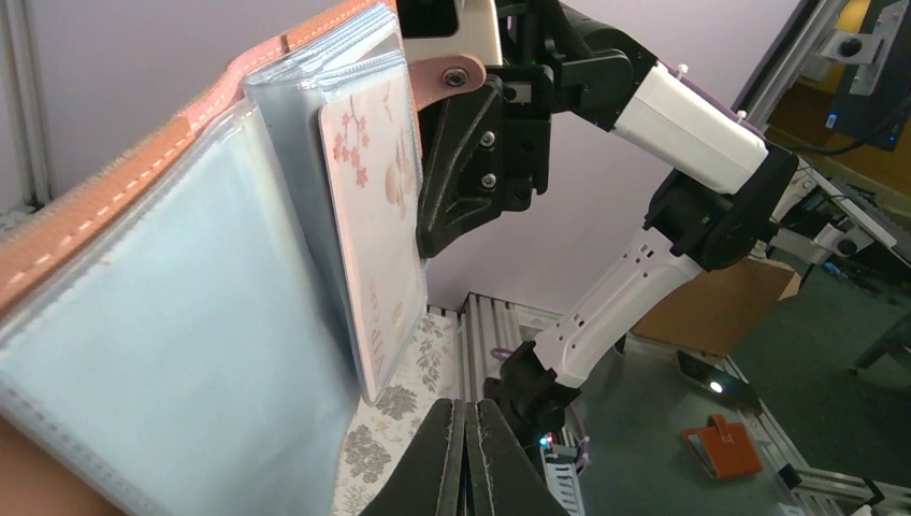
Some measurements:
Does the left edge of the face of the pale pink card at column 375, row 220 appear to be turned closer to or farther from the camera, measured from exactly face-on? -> Closer
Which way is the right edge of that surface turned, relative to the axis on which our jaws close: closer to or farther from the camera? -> Farther
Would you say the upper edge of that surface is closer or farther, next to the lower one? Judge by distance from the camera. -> Closer
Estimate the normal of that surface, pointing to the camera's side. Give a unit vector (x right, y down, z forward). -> x=0.96, y=0.11, z=-0.24
